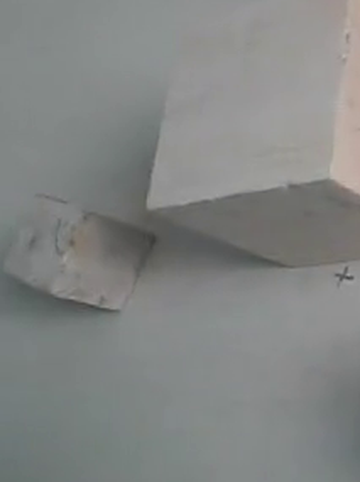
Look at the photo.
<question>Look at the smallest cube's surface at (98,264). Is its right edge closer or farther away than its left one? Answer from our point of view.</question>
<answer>Farther away.</answer>
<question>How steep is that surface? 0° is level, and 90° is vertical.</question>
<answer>89°.</answer>
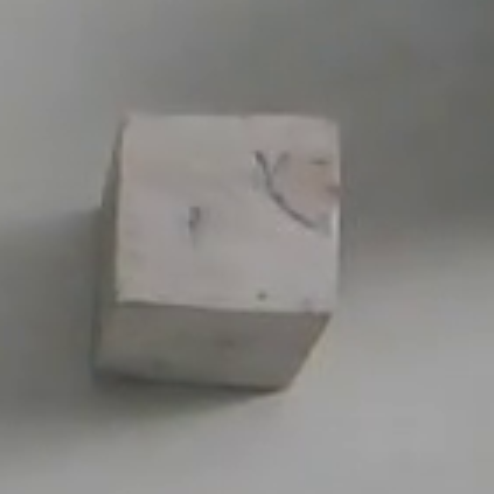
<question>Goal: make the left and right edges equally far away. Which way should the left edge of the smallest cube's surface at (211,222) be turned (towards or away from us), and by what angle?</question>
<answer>Turn it 10° away from us.</answer>
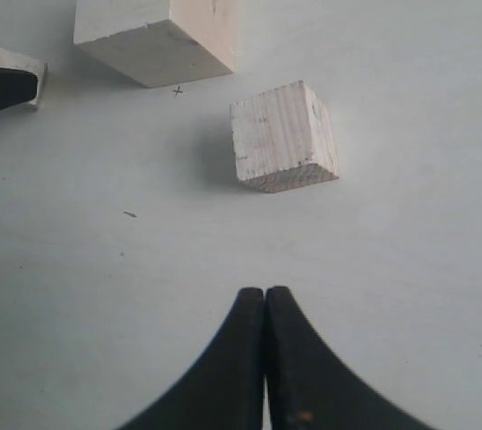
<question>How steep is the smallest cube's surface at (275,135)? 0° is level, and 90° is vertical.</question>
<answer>2°.</answer>
